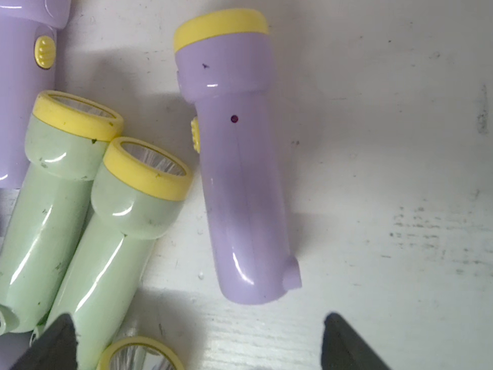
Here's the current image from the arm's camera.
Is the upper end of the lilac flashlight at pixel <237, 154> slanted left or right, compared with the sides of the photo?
Left.

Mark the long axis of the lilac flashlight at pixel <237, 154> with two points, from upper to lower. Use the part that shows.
<215, 12> and <261, 303>

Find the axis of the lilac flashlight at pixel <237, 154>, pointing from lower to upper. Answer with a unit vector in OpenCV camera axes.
[-0.16, -0.97, -0.16]

